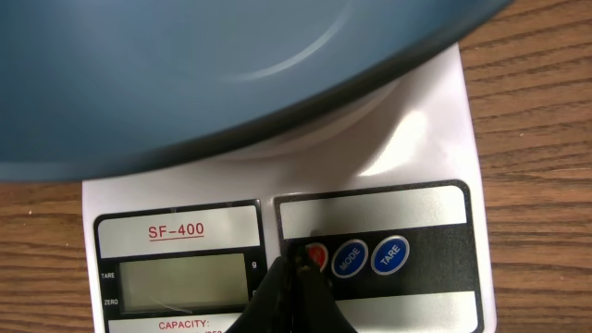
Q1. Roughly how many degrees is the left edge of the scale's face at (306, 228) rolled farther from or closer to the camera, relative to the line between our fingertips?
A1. farther by 6 degrees

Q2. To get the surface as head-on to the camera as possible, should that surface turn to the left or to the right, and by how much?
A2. turn it right by 4 degrees

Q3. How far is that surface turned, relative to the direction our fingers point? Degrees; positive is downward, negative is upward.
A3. -28

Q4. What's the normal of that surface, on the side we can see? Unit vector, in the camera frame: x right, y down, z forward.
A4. x=-0.11, y=-0.03, z=-0.99

